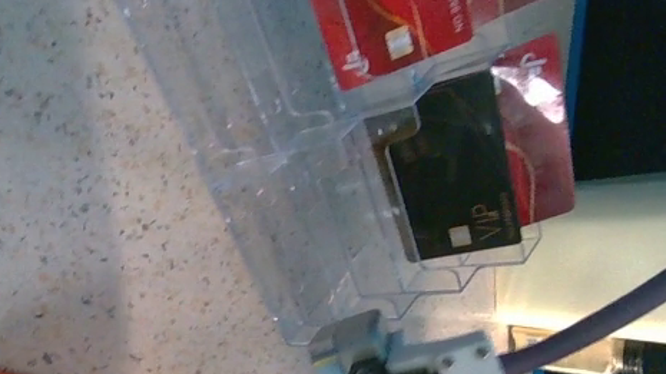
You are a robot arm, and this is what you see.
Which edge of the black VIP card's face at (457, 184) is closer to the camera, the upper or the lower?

upper

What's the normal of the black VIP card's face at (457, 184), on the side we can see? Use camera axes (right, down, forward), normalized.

[-0.07, 0.43, -0.90]

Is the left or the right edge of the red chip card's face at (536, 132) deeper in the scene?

right

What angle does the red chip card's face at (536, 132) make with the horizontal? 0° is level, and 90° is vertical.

54°

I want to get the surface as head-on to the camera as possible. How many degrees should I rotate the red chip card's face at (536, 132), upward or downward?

turn it 19° up

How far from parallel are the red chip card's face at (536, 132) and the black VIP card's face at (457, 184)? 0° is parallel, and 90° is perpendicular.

11°

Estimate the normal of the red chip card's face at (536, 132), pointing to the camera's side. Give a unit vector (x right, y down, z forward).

[0.10, 0.37, -0.92]

